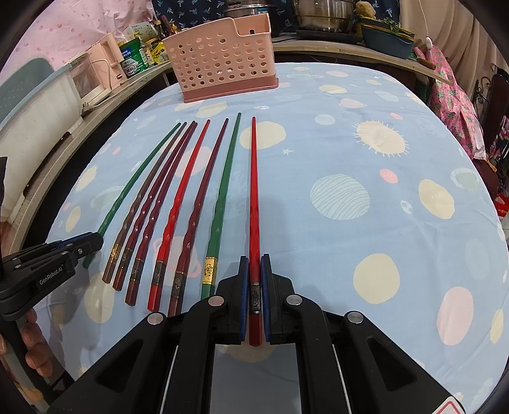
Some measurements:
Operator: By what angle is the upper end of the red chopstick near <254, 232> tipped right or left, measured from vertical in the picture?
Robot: 1 degree left
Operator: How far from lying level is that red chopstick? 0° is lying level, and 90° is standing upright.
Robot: 2 degrees
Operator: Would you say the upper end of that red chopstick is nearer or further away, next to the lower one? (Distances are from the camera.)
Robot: further away
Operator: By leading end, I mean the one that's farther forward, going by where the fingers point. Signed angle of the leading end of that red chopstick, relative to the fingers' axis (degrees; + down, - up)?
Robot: -39
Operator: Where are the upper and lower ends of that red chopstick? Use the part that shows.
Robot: <253, 117> and <255, 346>
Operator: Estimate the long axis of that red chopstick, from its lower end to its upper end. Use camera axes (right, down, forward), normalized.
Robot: (-0.01, -0.79, 0.62)
